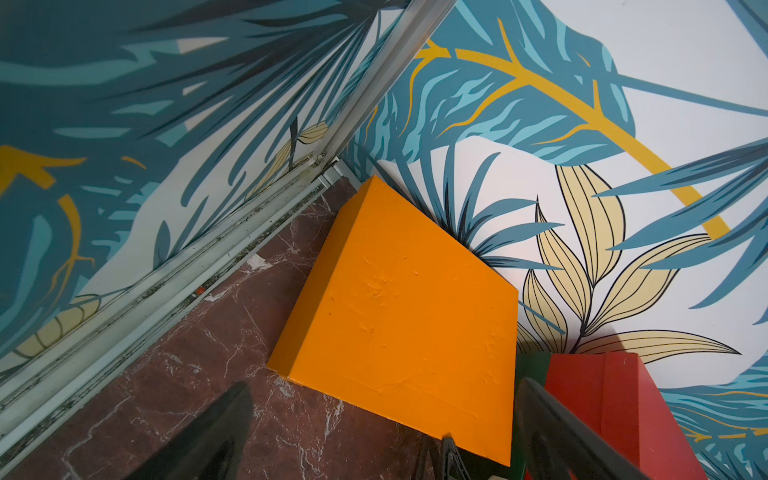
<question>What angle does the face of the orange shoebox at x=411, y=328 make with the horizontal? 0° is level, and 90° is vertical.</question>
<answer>1°</answer>
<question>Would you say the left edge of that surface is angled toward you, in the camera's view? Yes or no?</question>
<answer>yes</answer>
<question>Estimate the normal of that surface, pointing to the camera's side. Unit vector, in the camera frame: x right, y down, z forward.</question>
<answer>(0.56, -0.28, -0.78)</answer>
